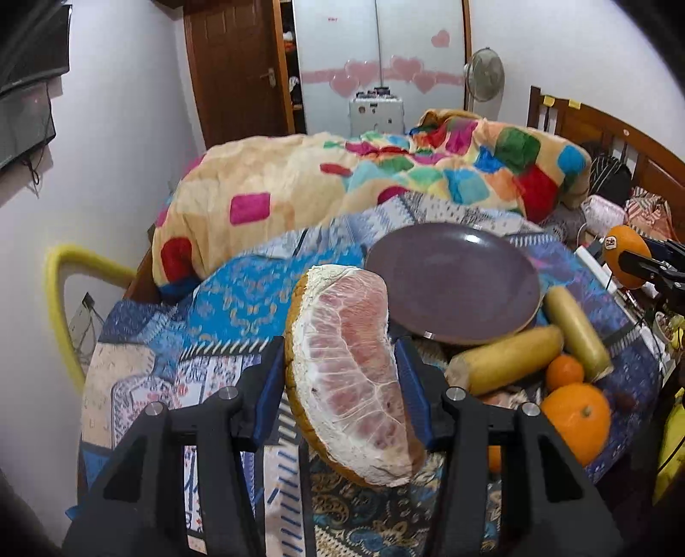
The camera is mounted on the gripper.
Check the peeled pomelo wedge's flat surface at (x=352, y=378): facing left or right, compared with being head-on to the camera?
Right
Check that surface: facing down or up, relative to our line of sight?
Up
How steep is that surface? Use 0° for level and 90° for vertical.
29°
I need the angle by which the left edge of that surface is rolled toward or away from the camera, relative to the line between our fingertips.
Toward by 20°
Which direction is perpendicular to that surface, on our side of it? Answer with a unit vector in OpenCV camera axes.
x=0.35, y=-0.63, z=-0.70
